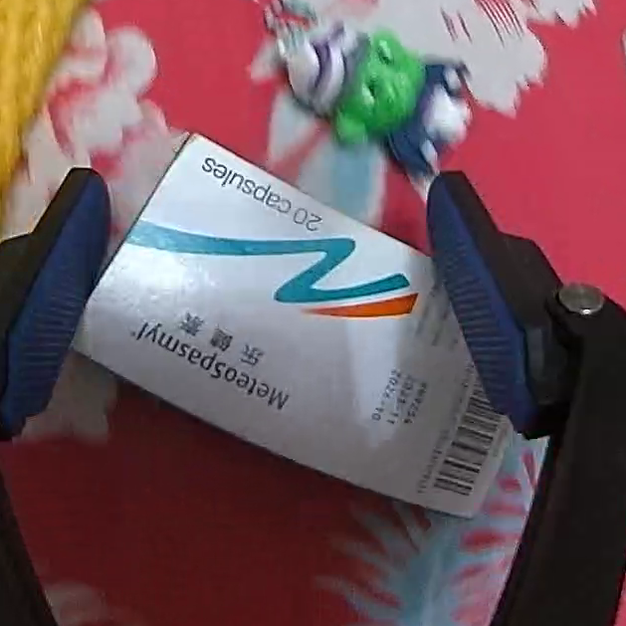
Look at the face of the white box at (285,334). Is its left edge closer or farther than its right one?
closer
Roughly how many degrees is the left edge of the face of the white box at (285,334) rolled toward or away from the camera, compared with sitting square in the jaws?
10 degrees toward
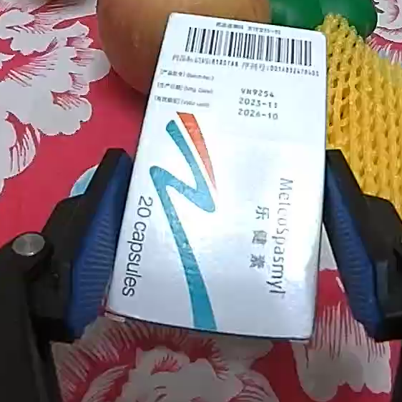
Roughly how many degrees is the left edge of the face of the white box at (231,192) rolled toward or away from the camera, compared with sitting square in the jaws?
2 degrees toward
